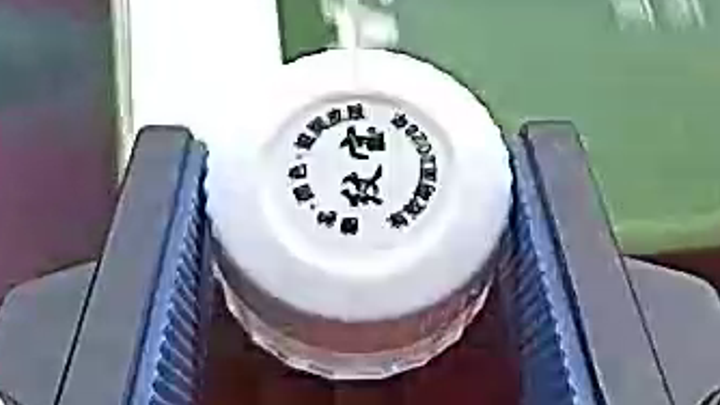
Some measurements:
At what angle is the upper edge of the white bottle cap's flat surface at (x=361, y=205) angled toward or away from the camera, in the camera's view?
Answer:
Away from the camera by 25 degrees
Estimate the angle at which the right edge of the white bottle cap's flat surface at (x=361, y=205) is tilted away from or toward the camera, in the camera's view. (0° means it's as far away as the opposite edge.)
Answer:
Toward the camera by 1 degree
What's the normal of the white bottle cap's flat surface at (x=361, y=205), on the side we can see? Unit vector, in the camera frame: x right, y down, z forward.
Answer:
(-0.02, -0.43, -0.90)
